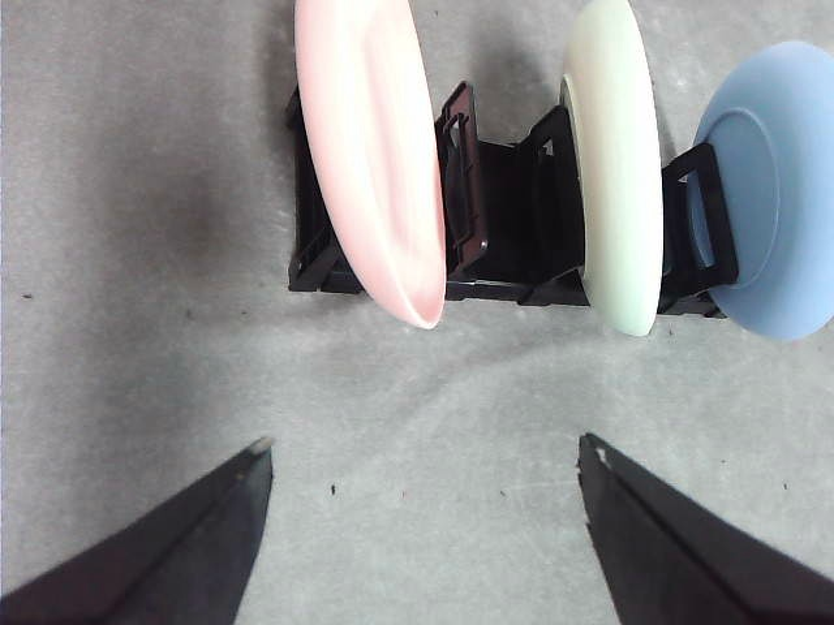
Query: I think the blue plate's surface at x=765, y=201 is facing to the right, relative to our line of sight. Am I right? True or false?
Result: False
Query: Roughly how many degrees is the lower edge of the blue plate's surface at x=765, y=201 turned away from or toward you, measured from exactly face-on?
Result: 1 degree away
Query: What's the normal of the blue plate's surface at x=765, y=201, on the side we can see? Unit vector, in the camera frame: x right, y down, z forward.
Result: [-0.99, 0.07, -0.10]
